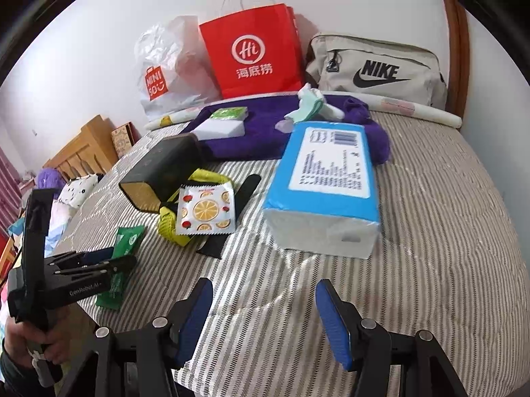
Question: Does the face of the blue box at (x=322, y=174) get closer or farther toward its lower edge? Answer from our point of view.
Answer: Closer

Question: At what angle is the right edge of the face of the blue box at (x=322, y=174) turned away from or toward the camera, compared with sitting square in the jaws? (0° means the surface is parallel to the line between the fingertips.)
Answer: 11 deg toward the camera

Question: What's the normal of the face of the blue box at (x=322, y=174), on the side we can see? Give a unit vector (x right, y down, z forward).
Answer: [-0.19, -0.70, -0.69]

